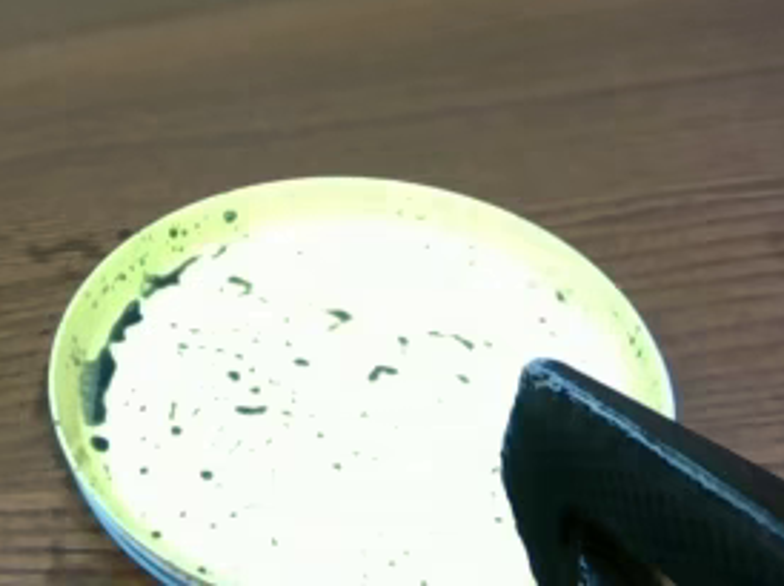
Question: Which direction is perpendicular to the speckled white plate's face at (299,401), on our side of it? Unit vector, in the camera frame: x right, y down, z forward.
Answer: (0.00, -0.74, -0.67)

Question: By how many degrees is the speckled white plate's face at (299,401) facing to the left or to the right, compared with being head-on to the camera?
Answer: 4° left

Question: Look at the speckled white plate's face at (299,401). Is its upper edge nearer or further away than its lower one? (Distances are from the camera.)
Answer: further away

